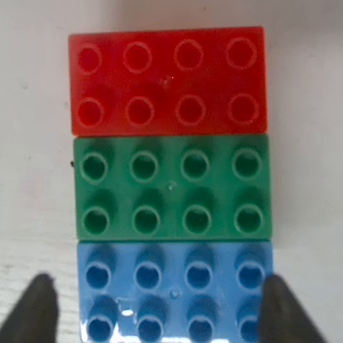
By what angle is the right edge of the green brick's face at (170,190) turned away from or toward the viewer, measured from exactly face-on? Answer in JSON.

{"direction": "toward", "degrees": 1}

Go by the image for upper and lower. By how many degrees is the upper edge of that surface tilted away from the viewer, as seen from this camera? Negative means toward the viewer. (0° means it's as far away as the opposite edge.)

-14

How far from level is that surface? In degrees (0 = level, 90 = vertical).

3°

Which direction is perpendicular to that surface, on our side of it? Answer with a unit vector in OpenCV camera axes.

[-0.02, 0.21, -0.98]

